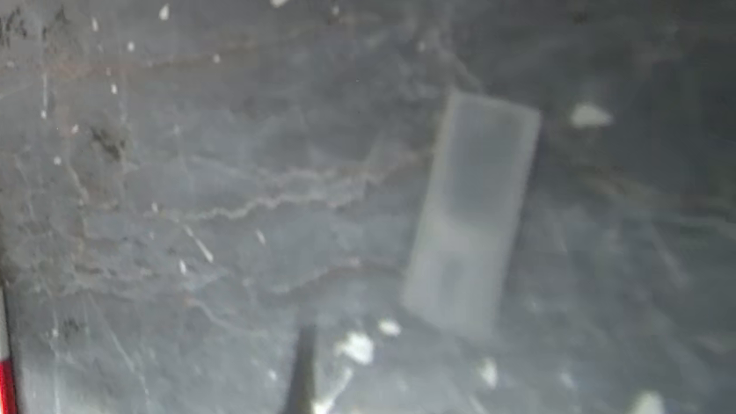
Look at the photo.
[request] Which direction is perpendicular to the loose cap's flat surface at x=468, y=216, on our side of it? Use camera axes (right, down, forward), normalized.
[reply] x=-0.19, y=0.22, z=-0.96
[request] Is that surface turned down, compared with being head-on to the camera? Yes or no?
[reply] Yes.
